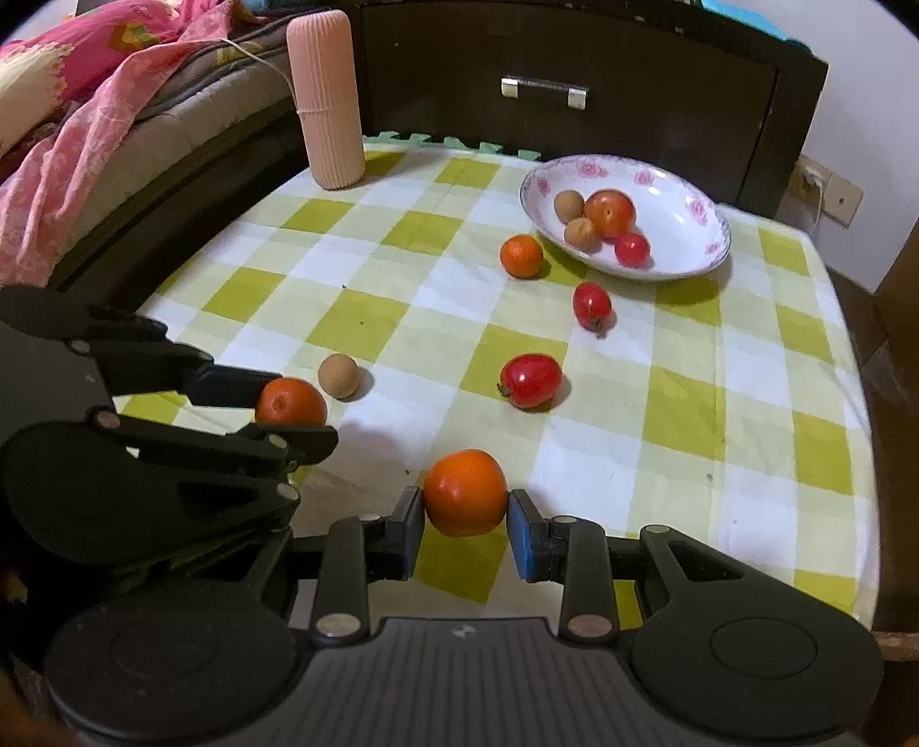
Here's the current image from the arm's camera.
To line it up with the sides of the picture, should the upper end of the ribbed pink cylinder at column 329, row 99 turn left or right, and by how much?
Turn it 7° right
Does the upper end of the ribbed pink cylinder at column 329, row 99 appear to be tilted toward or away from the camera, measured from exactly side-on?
Toward the camera
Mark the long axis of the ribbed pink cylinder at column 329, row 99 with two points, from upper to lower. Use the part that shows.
column 319, row 12 and column 342, row 187
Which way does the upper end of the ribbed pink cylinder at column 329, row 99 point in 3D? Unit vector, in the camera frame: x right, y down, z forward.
(0.01, -0.61, -0.79)
